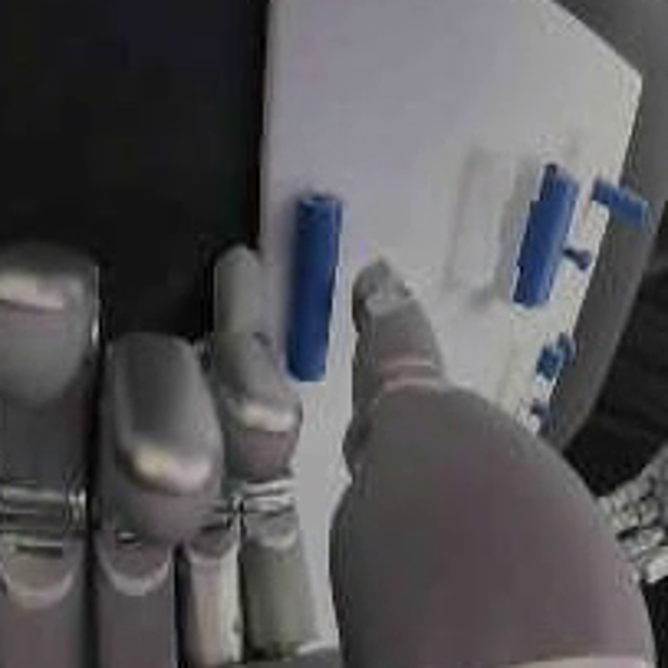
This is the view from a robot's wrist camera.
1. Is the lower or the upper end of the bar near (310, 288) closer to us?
upper
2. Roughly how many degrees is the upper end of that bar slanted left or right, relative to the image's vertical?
right by 5 degrees
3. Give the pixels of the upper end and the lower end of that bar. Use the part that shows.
(319, 193) and (303, 383)
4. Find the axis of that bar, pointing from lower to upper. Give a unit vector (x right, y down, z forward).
[0.12, -0.87, -0.48]
